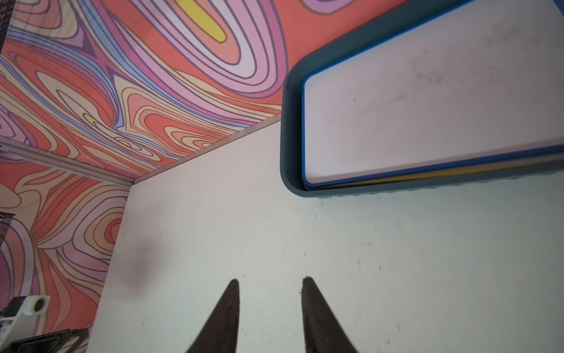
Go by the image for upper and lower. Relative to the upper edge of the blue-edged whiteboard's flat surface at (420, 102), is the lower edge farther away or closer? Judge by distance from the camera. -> Closer.
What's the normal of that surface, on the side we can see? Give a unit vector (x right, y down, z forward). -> (-0.50, -0.31, -0.81)
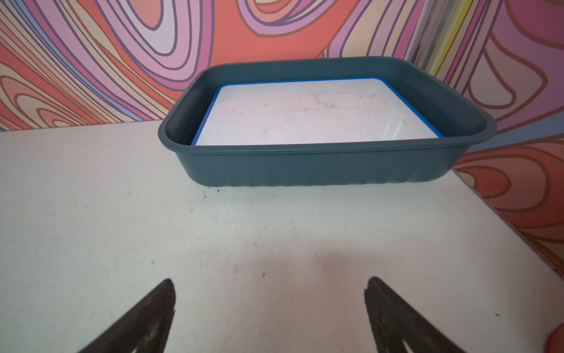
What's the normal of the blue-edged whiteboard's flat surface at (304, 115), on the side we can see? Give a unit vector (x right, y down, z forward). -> (0.00, -0.71, -0.70)
